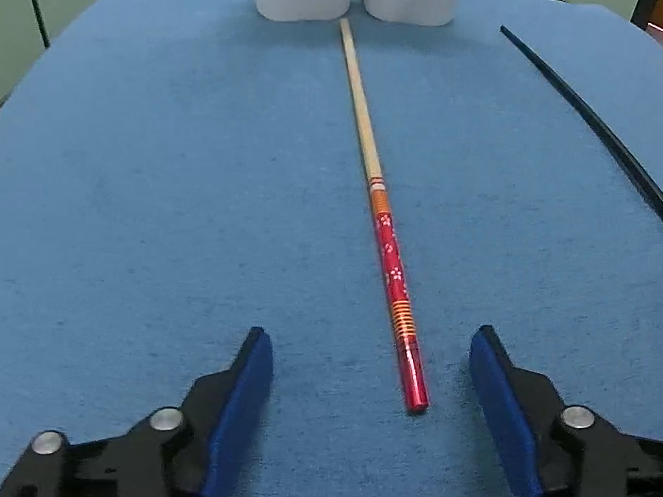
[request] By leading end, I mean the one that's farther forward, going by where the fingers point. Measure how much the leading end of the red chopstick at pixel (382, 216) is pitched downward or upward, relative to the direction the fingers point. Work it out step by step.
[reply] Ends: upper (342, 18); lower (420, 414)
Axis, lower to upper (right, down, forward): x=-0.08, y=-0.81, z=0.58
Fingers: x=0.07, y=-0.32, z=0.94
Result: 36 degrees up
